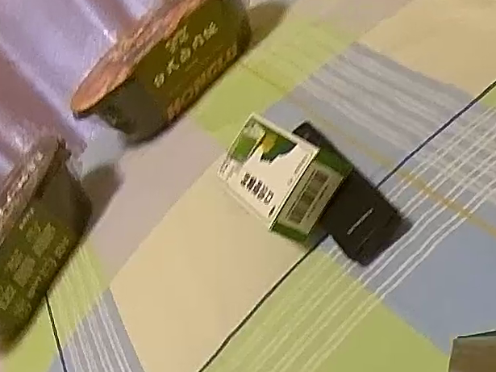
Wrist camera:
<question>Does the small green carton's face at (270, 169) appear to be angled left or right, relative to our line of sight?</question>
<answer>left</answer>
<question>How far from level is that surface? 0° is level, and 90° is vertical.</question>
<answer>18 degrees</answer>
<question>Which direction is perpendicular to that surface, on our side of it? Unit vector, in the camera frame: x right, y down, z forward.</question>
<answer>[-0.78, -0.39, -0.49]</answer>
